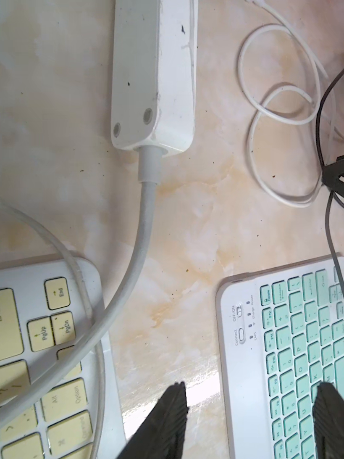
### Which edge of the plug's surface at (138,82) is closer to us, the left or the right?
right

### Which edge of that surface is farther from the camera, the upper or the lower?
upper

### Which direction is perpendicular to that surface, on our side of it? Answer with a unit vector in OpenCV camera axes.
x=-0.72, y=-0.08, z=-0.69

